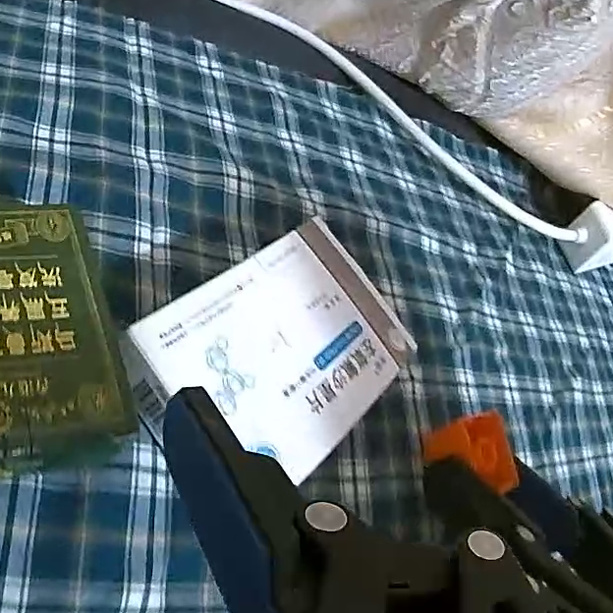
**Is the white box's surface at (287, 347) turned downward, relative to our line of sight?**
no

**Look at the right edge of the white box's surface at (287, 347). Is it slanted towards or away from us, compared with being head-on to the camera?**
away

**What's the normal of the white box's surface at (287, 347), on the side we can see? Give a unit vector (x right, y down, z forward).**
(0.58, -0.49, -0.65)

